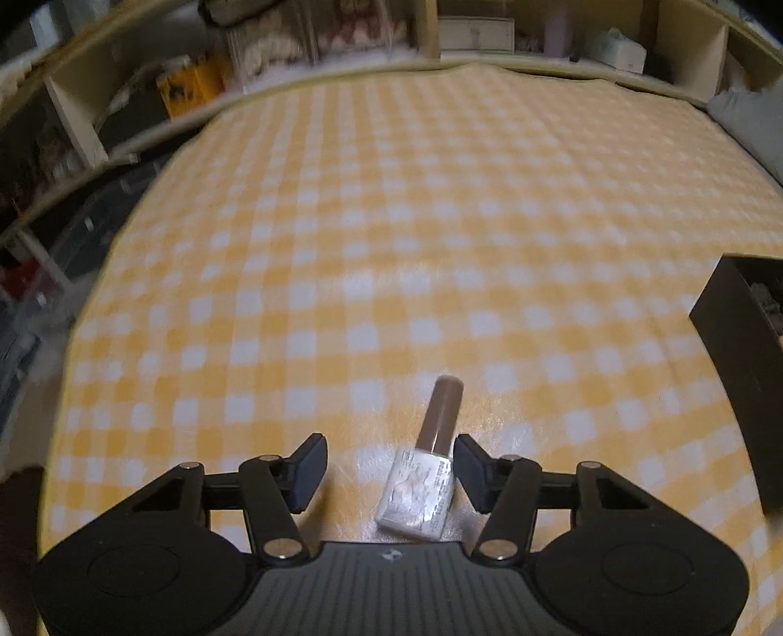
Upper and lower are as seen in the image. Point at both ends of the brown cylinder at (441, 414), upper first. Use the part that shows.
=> (451, 375) and (430, 452)
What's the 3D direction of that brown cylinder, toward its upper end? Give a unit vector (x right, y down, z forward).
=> [0.30, -0.76, 0.57]
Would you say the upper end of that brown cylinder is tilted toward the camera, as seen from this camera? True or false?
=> false
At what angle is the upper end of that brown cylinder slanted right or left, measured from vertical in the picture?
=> 16 deg right
